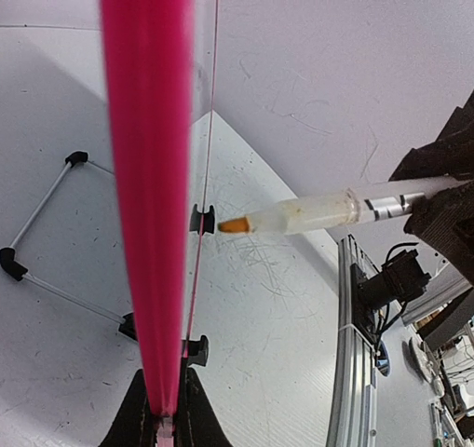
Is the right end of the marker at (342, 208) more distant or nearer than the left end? More distant.
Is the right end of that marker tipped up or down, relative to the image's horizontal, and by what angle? Up by 12°.
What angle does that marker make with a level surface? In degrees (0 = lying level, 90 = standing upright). 43°.
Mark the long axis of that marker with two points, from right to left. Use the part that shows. (466, 180) and (219, 232)
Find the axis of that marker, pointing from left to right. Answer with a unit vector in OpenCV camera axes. [0.97, -0.18, 0.16]
